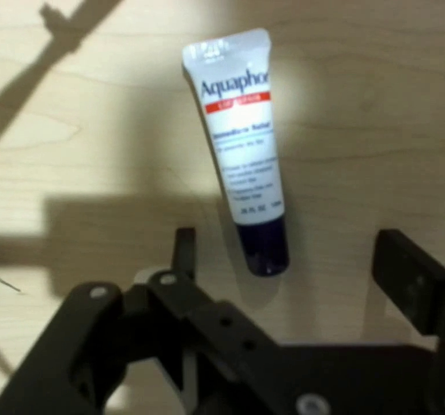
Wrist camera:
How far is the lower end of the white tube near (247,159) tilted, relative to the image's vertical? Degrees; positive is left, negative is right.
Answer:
-13
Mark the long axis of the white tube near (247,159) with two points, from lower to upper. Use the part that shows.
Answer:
(273,275) and (218,37)
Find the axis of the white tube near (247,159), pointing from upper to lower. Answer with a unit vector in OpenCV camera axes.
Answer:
[0.24, 0.95, 0.21]
